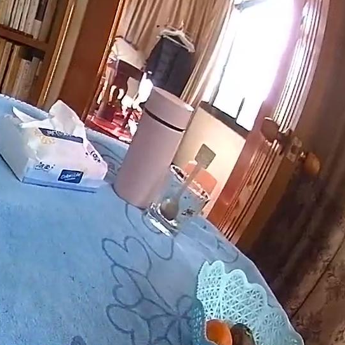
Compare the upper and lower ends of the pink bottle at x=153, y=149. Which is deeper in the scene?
Lower.
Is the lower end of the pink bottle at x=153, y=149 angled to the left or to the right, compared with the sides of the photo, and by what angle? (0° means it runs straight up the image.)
22 degrees left.
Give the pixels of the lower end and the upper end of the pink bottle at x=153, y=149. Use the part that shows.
x=130, y=203 and x=173, y=95
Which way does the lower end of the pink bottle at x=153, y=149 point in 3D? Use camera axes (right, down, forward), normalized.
[-0.45, 0.85, 0.27]
